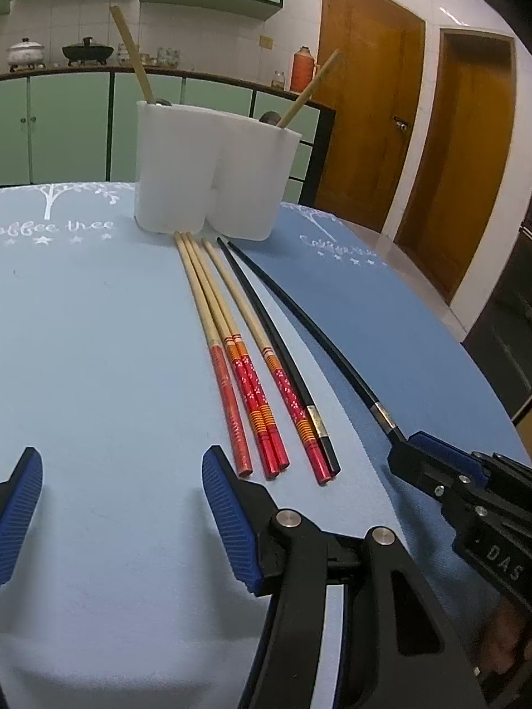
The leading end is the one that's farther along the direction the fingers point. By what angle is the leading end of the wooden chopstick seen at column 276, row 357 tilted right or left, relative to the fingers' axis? left by 5°
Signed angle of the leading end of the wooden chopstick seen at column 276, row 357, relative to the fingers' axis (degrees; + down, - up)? -31
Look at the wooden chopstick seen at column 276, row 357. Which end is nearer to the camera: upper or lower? lower
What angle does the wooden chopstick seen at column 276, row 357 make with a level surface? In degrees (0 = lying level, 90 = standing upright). 1°
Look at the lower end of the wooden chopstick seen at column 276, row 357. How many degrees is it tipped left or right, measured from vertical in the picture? right by 27°
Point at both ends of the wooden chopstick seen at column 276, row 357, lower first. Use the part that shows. column 331, row 480 and column 208, row 240
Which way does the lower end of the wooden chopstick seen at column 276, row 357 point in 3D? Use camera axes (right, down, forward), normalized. x=0.36, y=0.70, z=-0.62
